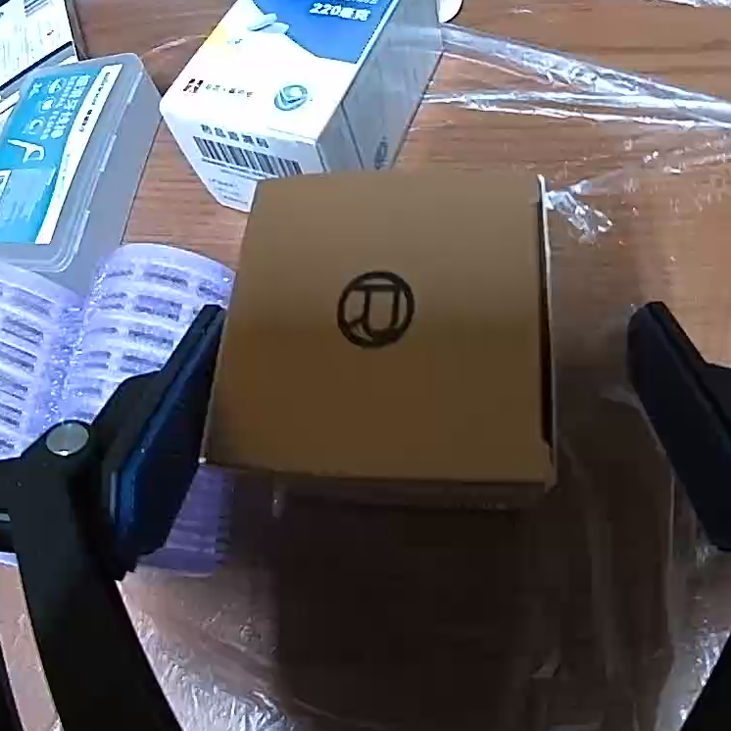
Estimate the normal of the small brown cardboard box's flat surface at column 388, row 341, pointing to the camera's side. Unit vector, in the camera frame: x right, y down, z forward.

x=-0.21, y=-0.34, z=-0.92

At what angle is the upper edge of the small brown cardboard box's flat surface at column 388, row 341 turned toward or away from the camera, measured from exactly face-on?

22° away

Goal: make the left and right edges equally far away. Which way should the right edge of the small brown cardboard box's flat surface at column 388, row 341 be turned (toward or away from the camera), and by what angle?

turn it 11° away from the camera

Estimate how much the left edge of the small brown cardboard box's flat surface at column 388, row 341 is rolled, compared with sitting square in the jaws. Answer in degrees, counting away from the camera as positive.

6

